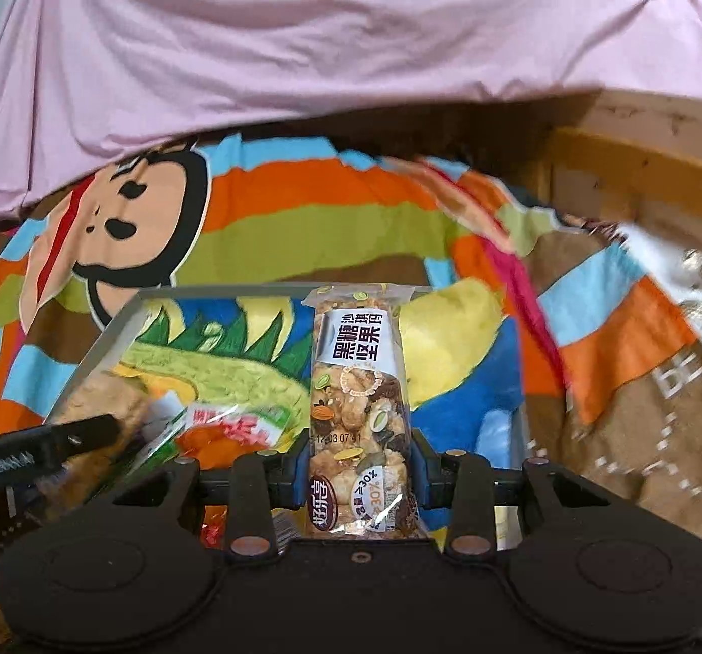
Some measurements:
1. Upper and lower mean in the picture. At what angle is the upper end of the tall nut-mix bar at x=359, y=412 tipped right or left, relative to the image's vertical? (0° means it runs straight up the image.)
1 deg left.
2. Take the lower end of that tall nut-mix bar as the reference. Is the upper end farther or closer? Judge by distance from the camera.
Farther.
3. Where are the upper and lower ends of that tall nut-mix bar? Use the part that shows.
x=355, y=284 and x=362, y=539
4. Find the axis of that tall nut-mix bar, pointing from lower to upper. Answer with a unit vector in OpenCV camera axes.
x=-0.01, y=-0.75, z=0.66
